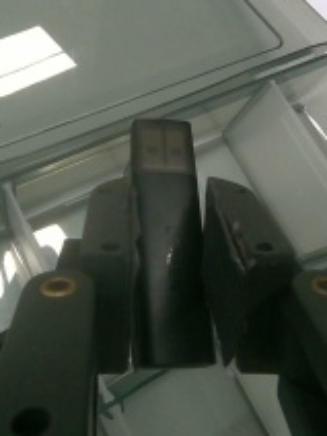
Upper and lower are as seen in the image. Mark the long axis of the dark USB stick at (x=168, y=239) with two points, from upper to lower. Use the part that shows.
(x=159, y=120) and (x=176, y=366)
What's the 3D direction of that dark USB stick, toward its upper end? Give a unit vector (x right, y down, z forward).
(-0.05, -0.85, 0.52)
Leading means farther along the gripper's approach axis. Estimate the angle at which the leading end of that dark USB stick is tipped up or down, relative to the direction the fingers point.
up by 37°
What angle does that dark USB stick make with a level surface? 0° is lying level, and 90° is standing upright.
15°
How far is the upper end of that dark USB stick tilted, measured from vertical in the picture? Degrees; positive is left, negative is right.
4
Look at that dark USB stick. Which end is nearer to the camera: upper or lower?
the lower end
